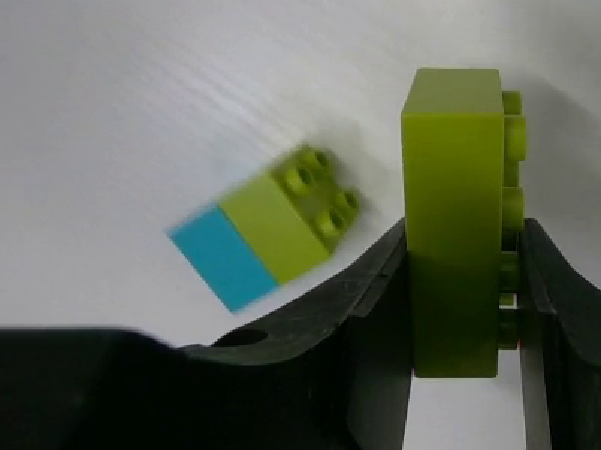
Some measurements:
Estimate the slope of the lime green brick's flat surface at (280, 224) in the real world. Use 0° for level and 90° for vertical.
1°
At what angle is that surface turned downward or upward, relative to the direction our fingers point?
33° upward
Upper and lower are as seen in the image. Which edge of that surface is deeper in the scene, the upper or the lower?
the lower edge
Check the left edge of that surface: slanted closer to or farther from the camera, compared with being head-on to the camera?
farther from the camera
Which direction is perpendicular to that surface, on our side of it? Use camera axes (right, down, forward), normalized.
x=-0.33, y=0.39, z=-0.86
